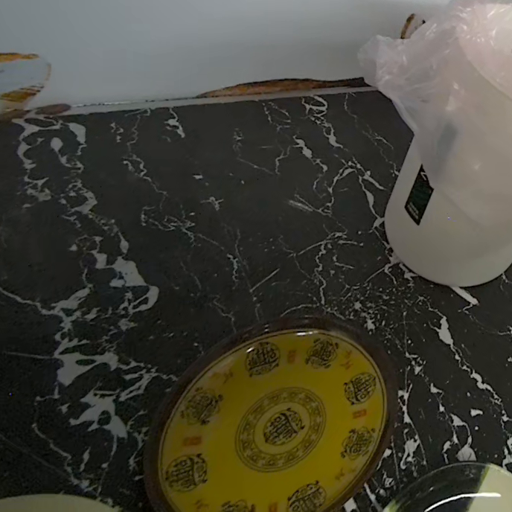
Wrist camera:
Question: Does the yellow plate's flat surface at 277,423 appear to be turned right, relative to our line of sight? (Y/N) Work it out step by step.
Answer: Normal (right, down, forward): (0.16, -0.62, -0.77)
Result: Y

